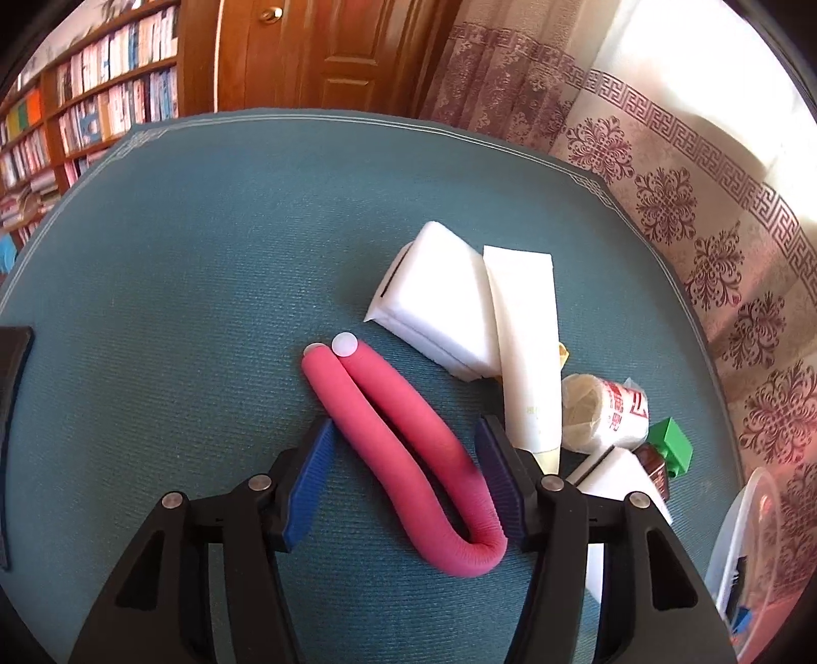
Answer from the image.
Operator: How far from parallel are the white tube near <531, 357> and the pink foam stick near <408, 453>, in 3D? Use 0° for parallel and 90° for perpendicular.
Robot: 36 degrees
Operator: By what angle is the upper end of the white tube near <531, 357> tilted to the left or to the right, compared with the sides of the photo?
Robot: left by 3 degrees
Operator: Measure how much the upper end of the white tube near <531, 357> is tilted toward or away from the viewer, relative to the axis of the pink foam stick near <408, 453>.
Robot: away by 3 degrees
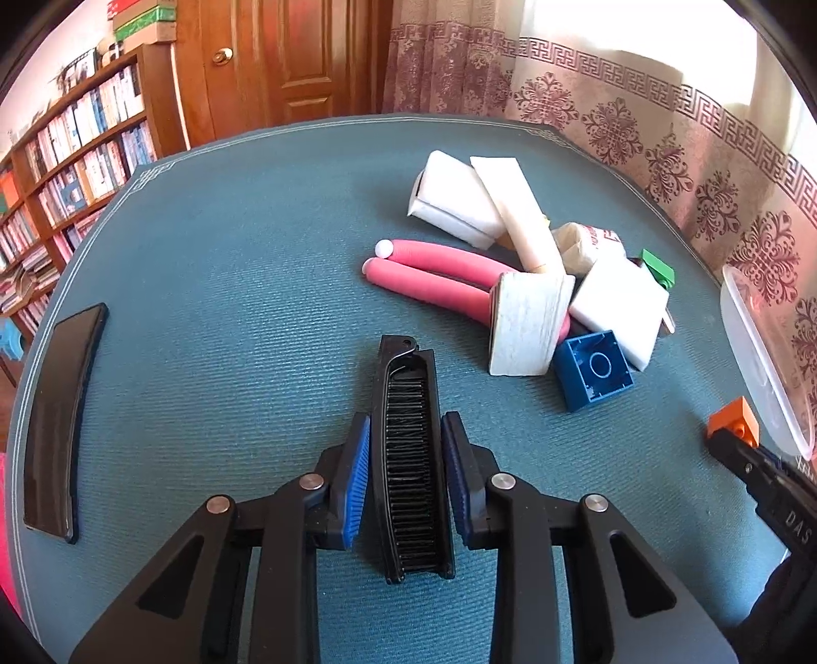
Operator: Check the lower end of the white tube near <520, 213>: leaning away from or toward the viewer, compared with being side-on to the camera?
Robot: toward
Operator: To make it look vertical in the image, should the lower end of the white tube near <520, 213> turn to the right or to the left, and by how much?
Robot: turn it left by 24 degrees
